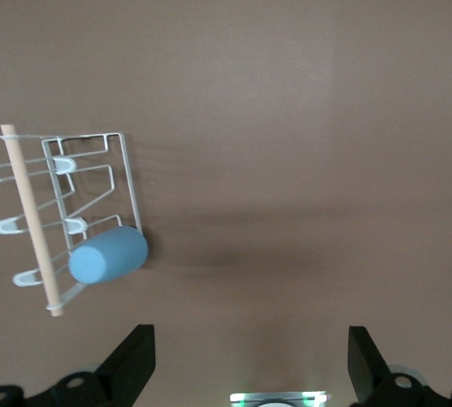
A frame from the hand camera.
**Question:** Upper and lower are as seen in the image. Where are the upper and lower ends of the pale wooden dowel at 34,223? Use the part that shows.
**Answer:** 7,124 and 58,315

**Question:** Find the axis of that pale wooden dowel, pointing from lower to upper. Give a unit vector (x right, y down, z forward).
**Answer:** x=-0.14, y=-0.98, z=-0.16

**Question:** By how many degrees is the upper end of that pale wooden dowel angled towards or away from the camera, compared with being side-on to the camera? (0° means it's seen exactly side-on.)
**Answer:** 7 degrees towards

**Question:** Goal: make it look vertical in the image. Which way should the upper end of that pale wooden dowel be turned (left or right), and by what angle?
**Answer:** turn it 15 degrees right

